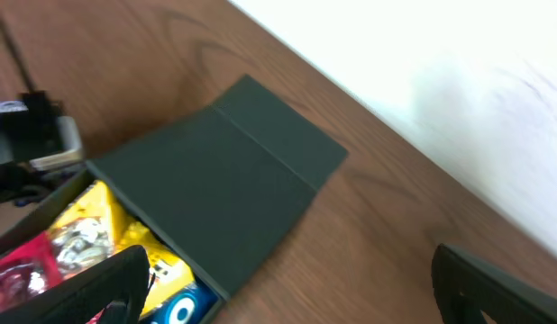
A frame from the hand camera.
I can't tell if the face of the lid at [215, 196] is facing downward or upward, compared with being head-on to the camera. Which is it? up
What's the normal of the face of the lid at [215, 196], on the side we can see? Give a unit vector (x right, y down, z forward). x=0.35, y=-0.63, z=-0.70
